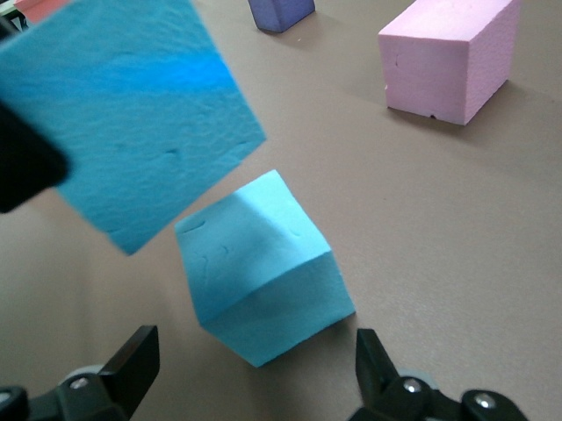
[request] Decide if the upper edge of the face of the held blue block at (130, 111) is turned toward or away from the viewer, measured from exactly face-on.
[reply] toward
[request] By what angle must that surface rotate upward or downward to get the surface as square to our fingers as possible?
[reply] turn it up by 25 degrees
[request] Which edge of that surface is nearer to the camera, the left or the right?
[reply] left
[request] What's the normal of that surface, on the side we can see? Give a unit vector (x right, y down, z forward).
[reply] [0.52, 0.43, -0.74]
